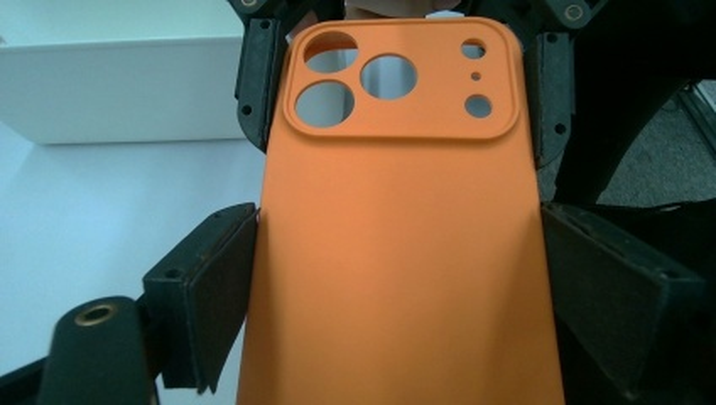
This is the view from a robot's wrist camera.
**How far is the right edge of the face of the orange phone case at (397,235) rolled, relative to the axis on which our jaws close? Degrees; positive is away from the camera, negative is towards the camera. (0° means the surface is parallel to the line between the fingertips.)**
-4

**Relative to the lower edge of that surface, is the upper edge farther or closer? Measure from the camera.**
farther

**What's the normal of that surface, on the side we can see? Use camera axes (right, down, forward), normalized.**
x=-0.07, y=-0.27, z=-0.96

